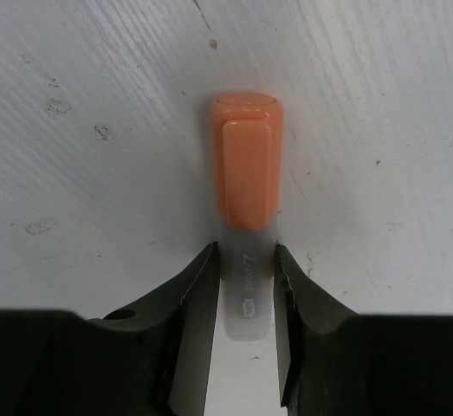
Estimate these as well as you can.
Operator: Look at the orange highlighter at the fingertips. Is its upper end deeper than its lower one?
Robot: nope
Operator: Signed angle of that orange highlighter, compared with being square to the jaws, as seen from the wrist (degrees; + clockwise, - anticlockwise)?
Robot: 2
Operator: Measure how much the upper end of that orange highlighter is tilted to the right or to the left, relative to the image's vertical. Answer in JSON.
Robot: {"direction": "right", "degrees": 1}
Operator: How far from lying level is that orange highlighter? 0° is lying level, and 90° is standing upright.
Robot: 3°
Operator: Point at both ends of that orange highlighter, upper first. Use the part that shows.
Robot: (249, 93) and (245, 340)
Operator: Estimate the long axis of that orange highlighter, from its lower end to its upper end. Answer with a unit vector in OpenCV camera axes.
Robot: x=-0.02, y=-0.79, z=-0.61
